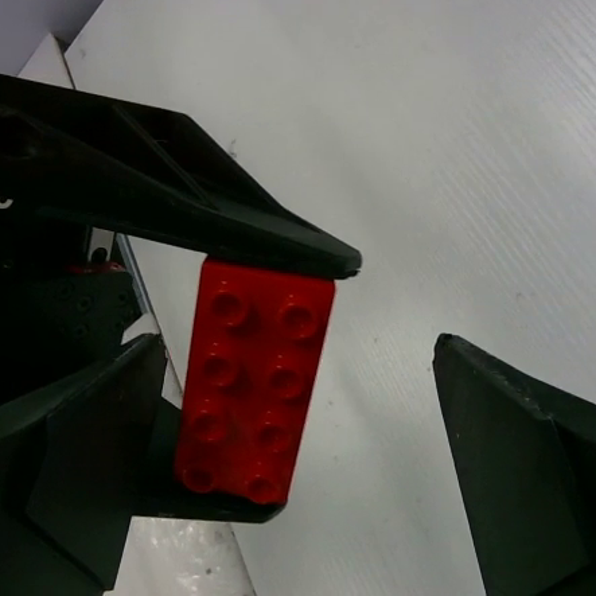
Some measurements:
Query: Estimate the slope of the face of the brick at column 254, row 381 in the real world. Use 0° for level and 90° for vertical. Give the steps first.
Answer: Normal (right, down, forward): (-0.03, 0.31, -0.95)
Up: (-0.56, -0.08, -0.82)
Result: 39 degrees
